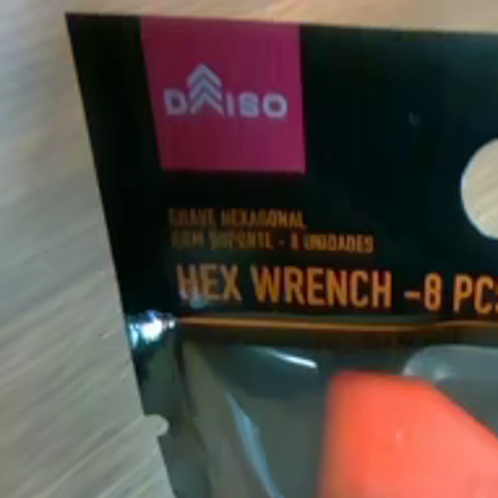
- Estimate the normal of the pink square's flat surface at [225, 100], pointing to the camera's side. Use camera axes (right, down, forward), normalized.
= (-0.15, 0.14, -0.98)
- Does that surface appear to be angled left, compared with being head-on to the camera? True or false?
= true
